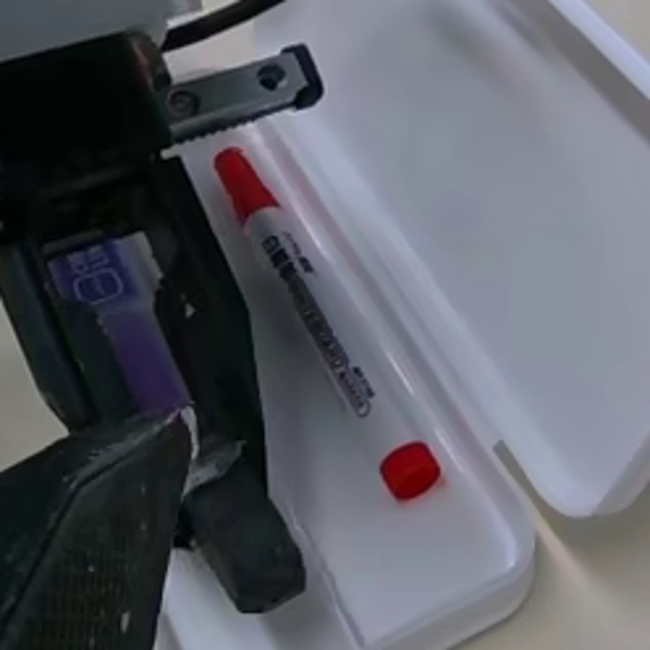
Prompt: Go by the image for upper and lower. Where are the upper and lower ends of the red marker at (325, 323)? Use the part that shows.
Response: (228, 148) and (421, 495)

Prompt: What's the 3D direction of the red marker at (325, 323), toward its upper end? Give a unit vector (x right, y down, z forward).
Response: (-0.42, -0.76, 0.50)

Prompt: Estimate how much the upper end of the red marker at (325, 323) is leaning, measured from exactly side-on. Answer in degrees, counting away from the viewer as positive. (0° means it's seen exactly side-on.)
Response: 31

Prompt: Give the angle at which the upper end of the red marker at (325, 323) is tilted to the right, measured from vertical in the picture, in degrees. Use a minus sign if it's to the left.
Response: -29

